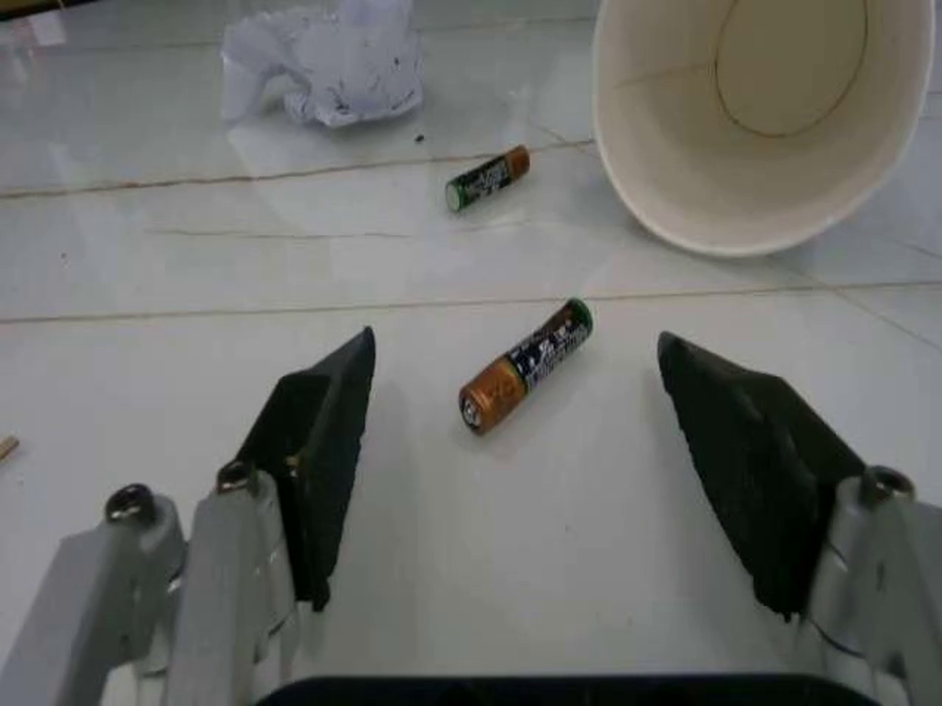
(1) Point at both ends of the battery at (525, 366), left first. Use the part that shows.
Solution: (463, 421) and (589, 309)
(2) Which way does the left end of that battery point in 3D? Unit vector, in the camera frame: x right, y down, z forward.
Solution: x=-0.73, y=0.44, z=-0.52
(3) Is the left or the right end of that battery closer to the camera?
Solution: Left.
